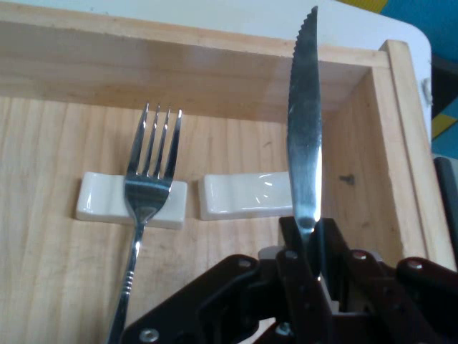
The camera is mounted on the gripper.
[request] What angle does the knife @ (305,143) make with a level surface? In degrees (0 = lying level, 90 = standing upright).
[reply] 17°
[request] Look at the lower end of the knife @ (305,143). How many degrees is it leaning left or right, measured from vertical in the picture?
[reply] 0°
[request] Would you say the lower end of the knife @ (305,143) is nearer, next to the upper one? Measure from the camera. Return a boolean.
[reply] True
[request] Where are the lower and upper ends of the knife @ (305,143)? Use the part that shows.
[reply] (305,274) and (305,7)
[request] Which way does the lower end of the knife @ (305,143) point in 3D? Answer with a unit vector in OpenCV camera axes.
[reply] x=-0.02, y=0.99, z=-0.11
